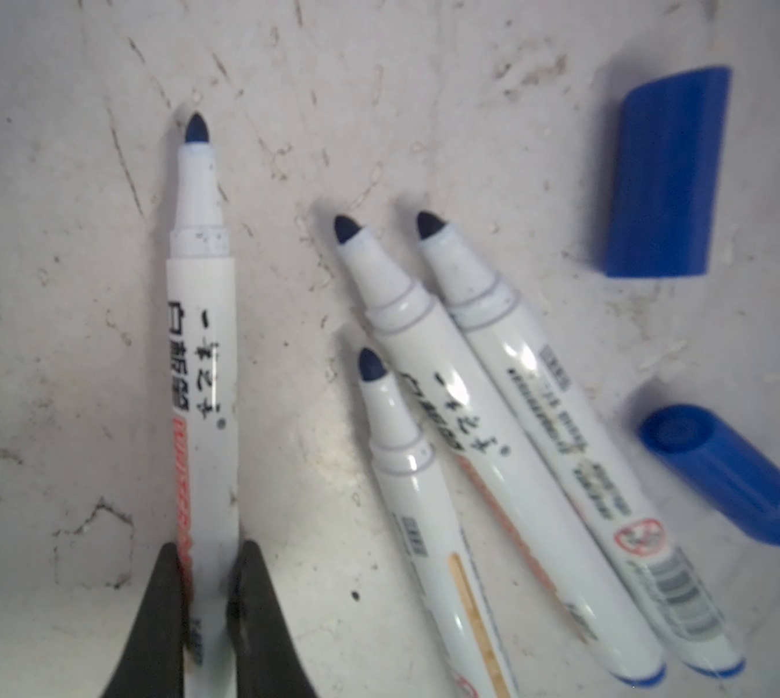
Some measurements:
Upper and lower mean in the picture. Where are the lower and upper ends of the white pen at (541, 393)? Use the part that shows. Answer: (725, 677) and (423, 211)
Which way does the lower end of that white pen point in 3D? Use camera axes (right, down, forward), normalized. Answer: [0.52, 0.77, 0.38]
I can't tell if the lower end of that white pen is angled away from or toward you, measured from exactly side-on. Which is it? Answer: Away
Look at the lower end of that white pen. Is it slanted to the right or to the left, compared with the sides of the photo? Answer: Right
